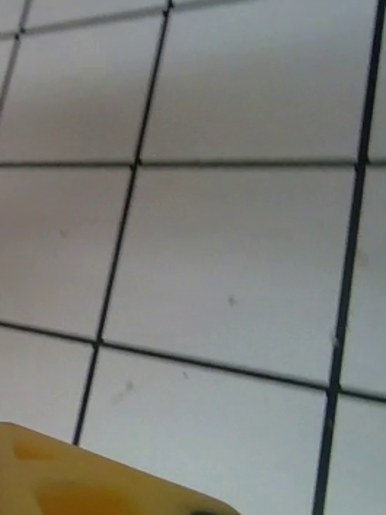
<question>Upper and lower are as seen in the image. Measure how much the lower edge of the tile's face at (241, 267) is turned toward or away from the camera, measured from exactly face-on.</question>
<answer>toward the camera by 18 deg</answer>
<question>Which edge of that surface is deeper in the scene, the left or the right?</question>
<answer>the left edge</answer>
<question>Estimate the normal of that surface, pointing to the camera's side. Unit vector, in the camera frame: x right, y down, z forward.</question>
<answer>(-0.21, -0.31, -0.93)</answer>
